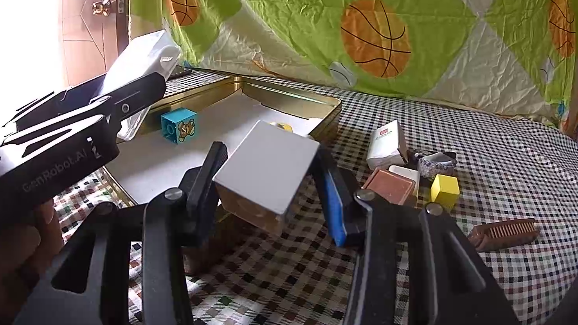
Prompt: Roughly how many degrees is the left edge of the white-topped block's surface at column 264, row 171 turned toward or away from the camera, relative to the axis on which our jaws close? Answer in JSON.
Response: {"direction": "away", "degrees": 1}

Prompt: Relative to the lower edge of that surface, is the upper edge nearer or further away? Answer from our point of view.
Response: Further away

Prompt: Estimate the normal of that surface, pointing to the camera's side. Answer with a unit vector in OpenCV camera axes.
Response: x=0.06, y=-0.53, z=-0.85

